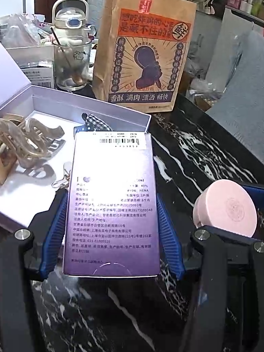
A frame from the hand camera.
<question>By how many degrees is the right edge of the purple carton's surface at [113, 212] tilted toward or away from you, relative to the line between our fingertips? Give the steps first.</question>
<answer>Normal (right, down, forward): x=0.12, y=-0.40, z=-0.91
Line between the fingertips: x=0.99, y=0.00, z=0.12
Result: away by 1 degree</answer>
